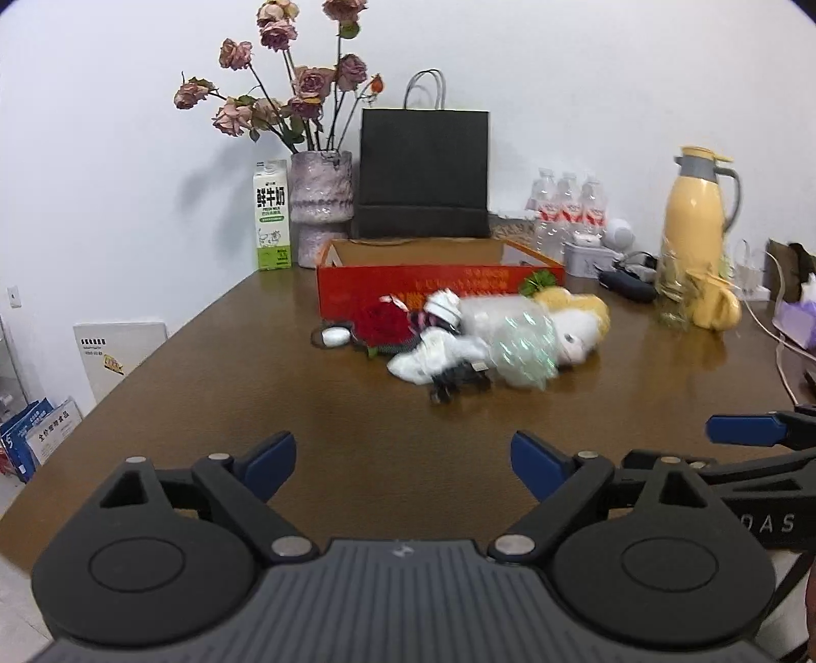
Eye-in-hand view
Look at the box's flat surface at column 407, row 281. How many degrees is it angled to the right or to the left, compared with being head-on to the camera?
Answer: 7 degrees right
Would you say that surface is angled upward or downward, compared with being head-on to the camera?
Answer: down
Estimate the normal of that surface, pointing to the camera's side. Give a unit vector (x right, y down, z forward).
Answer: x=0.12, y=0.39, z=-0.91
